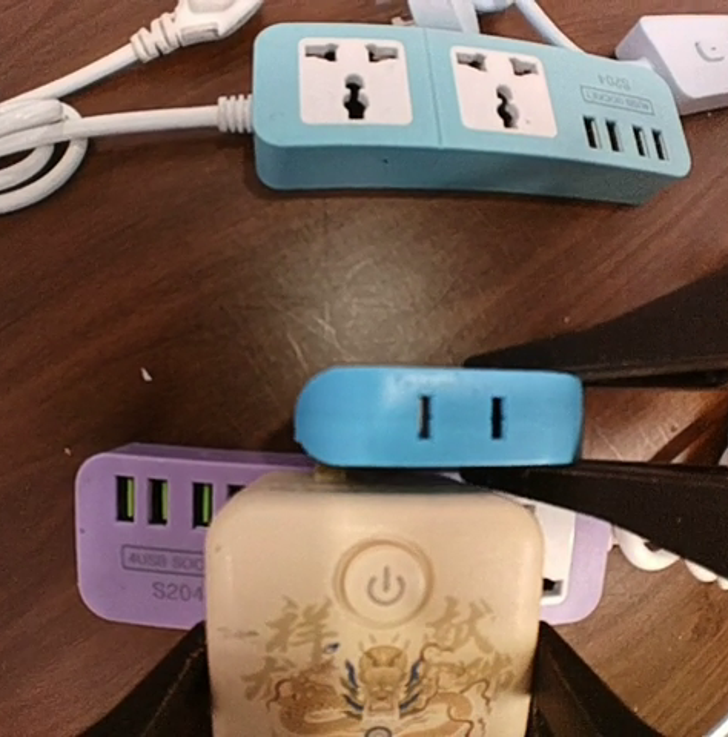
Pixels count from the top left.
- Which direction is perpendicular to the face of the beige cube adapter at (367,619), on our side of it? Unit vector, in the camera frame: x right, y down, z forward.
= [0.10, -0.11, -0.99]
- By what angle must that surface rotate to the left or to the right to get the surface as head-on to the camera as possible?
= Turn it left by 7°
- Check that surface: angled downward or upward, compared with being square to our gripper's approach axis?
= Up
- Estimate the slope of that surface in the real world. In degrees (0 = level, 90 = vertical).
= 3°
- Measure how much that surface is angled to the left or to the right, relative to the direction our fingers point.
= Right by 7°
